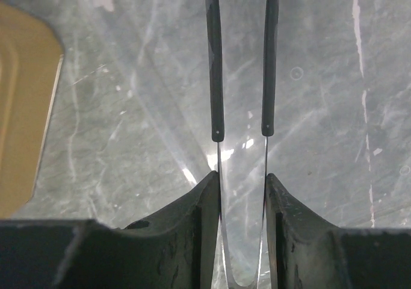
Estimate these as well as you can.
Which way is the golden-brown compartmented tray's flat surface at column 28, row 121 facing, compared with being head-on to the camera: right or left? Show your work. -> Normal (right, down, forward): (0.92, 0.38, 0.12)
Result: right
